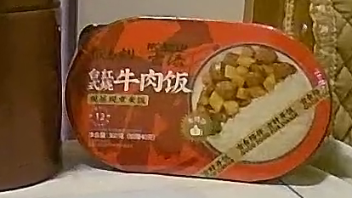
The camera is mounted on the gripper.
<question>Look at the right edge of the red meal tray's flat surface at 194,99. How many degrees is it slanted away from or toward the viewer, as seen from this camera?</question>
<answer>toward the viewer by 5 degrees</answer>
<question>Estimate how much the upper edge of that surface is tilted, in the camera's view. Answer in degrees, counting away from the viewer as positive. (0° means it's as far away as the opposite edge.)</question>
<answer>5</answer>
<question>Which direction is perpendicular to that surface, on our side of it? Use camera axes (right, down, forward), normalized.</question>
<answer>(-0.11, -0.09, -0.99)</answer>
